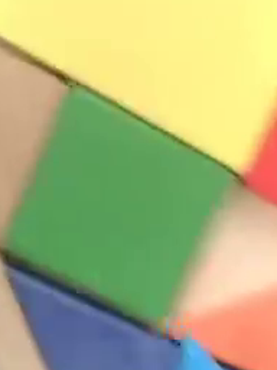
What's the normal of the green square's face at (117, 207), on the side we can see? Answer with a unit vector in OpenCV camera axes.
x=0.01, y=0.04, z=-1.00
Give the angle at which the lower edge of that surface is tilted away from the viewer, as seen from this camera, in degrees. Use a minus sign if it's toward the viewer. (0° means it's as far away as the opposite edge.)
4
